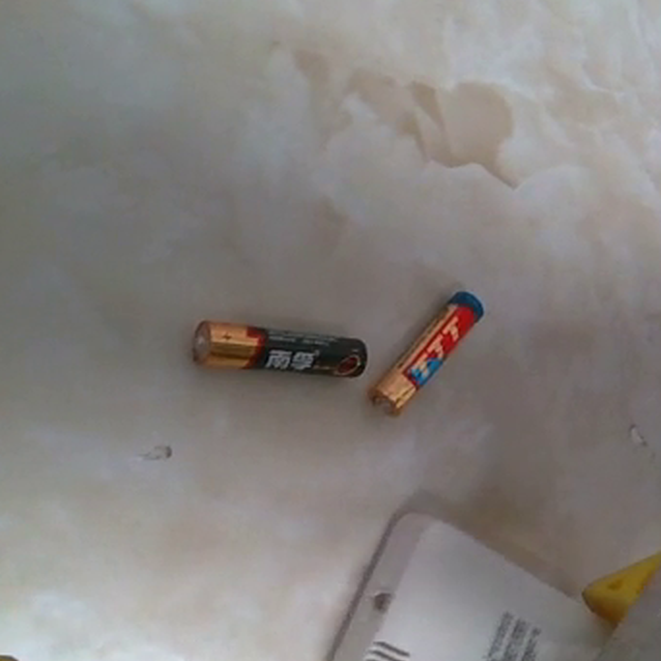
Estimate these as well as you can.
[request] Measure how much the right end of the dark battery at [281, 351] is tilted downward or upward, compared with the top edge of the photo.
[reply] 6° downward
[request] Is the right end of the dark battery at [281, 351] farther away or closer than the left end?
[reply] farther away
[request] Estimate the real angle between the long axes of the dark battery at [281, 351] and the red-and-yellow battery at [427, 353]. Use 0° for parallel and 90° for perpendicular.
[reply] 49°
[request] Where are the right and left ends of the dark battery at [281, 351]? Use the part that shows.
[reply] [366, 361] and [193, 342]
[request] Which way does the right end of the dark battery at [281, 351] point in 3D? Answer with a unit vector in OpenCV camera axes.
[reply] (0.85, 0.11, 0.52)
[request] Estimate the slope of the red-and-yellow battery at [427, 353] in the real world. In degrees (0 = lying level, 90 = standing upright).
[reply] 1°
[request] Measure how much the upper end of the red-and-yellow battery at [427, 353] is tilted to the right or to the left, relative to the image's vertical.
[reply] 40° to the right
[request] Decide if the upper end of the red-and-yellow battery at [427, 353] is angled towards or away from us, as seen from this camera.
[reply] away from us
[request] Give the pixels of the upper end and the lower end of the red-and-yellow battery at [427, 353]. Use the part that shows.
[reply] [474, 296] and [381, 409]
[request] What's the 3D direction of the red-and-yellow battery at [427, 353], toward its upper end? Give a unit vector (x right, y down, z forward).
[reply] (0.62, -0.67, 0.40)
